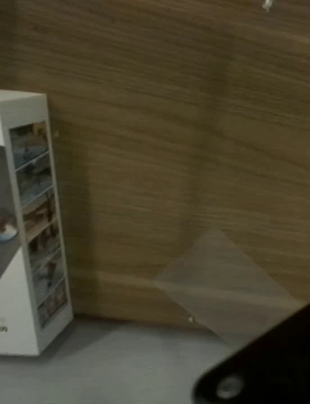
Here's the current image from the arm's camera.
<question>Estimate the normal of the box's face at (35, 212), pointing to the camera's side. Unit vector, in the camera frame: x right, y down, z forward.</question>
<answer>x=0.94, y=0.09, z=-0.33</answer>
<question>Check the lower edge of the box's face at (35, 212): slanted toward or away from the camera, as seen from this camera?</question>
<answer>Away from the camera.</answer>
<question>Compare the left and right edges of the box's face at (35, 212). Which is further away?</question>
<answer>The right edge.</answer>
